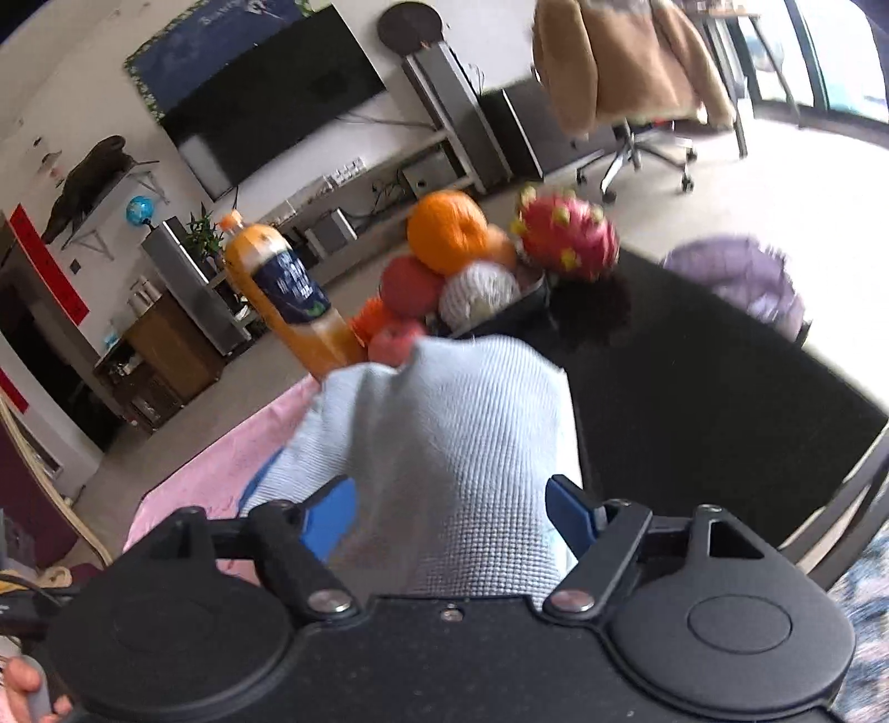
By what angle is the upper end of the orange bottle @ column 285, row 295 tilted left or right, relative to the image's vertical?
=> left by 38 deg
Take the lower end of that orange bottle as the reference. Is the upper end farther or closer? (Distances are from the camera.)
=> closer
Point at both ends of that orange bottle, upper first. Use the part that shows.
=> column 225, row 216 and column 349, row 374
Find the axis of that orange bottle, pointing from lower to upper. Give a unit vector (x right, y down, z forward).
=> (-0.49, -0.72, -0.49)
